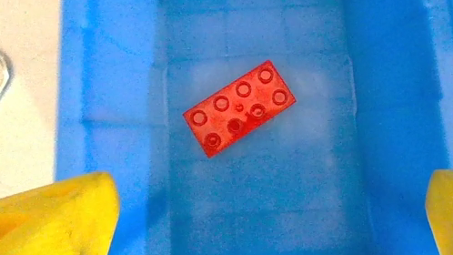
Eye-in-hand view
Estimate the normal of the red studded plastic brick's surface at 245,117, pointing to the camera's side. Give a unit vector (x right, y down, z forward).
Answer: (-0.06, 0.05, -1.00)
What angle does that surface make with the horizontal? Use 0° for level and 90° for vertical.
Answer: 4°
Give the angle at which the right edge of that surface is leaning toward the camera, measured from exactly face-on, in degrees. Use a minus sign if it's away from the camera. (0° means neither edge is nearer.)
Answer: 0
